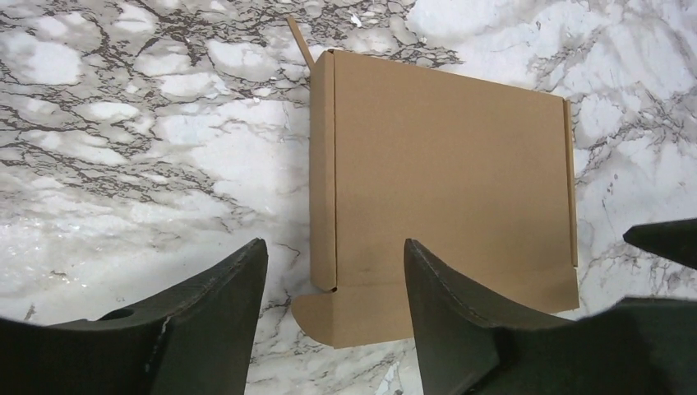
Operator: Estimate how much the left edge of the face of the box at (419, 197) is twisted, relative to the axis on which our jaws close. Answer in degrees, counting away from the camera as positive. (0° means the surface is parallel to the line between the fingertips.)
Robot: -23
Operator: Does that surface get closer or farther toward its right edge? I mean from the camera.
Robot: farther
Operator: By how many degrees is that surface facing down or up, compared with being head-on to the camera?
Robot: up by 6°
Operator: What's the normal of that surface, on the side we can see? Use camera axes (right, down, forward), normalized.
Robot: (0.39, -0.08, -0.92)
